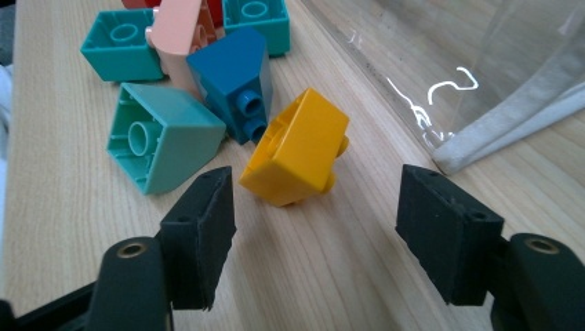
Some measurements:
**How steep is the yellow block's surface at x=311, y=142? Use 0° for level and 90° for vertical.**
29°.

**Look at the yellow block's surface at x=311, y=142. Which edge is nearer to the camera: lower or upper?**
The lower edge.

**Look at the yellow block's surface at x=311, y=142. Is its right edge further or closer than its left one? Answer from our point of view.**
Further.

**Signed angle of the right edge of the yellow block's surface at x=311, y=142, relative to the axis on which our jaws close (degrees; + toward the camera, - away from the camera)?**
-23

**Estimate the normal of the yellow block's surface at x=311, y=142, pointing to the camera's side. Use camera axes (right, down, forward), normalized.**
[0.39, -0.28, -0.87]

